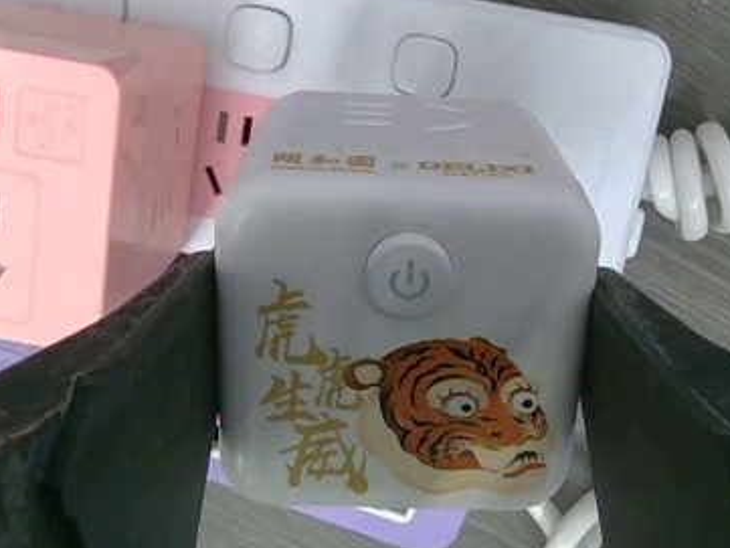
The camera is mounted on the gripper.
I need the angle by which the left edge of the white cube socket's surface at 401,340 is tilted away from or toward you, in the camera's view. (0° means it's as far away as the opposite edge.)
Away by 1 degree
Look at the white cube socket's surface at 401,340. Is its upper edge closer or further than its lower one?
Closer
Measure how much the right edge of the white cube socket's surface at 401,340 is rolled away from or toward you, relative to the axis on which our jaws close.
Away by 1 degree
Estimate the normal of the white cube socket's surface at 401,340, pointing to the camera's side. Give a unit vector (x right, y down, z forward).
(-0.05, 0.28, -0.96)
